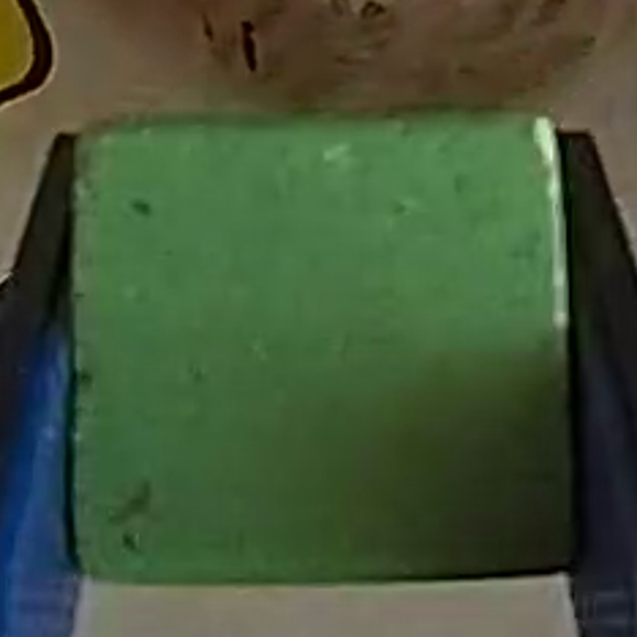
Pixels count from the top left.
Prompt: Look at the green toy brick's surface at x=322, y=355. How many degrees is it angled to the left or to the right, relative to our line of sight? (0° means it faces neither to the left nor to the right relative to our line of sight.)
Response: 1° to the left

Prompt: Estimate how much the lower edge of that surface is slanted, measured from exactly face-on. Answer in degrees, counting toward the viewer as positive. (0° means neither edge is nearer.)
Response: -3

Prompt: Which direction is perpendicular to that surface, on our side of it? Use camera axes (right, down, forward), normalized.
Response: x=-0.03, y=0.02, z=-1.00

